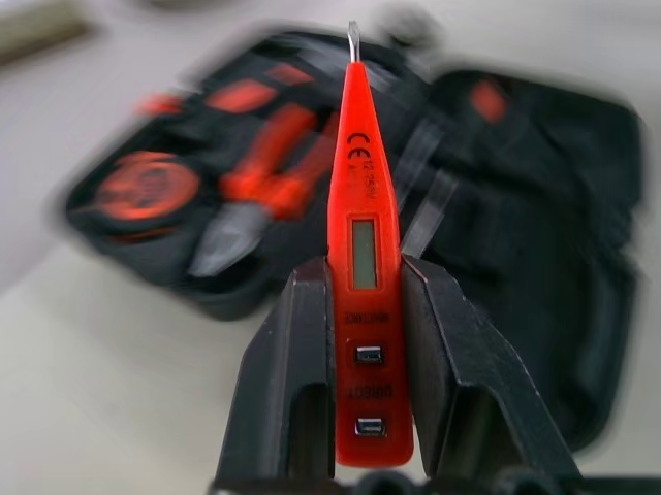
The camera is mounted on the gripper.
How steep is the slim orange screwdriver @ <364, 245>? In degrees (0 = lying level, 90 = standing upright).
15 degrees
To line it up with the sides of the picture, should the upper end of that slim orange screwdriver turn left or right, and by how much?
turn it right by 3 degrees
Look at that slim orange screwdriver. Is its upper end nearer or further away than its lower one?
further away
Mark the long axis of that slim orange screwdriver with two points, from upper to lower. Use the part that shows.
<351, 22> and <376, 466>
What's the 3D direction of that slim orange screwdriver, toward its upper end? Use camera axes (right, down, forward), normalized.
x=-0.02, y=-0.93, z=0.38
